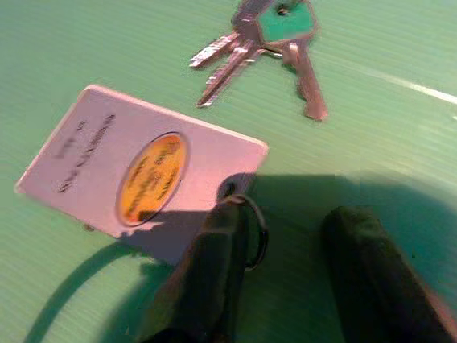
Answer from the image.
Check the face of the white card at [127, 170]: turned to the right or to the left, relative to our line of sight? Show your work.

Normal (right, down, forward): x=-0.27, y=-0.34, z=-0.90
Result: Left.

